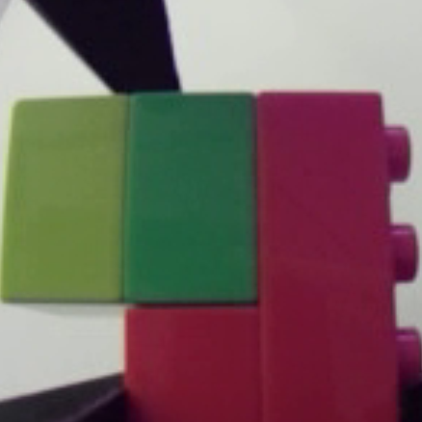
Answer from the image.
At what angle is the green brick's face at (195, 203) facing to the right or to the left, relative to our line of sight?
left by 4 degrees

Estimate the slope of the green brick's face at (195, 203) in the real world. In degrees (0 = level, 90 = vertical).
45 degrees

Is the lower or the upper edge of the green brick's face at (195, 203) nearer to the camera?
lower

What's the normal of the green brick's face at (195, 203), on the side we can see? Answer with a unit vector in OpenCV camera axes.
(-0.04, -0.21, -0.98)

